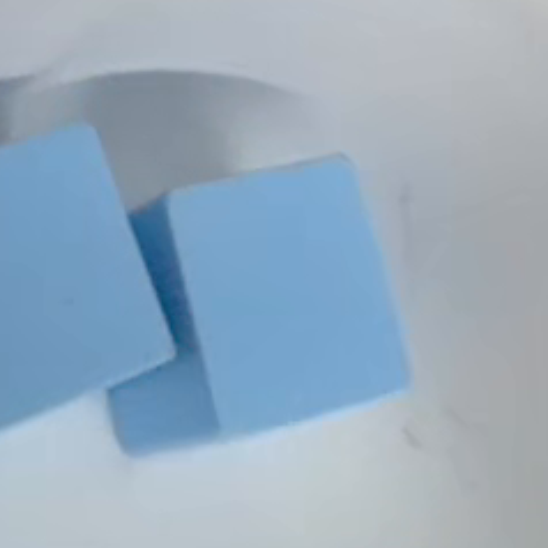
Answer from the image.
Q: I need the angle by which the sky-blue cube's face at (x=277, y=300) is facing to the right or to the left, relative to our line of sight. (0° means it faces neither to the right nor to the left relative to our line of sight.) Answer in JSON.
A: {"direction": "right", "degrees": 31}
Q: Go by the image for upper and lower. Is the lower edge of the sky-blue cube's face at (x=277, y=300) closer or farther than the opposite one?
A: Closer
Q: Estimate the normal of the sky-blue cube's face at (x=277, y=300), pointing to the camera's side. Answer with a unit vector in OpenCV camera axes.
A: x=0.50, y=-0.17, z=-0.85
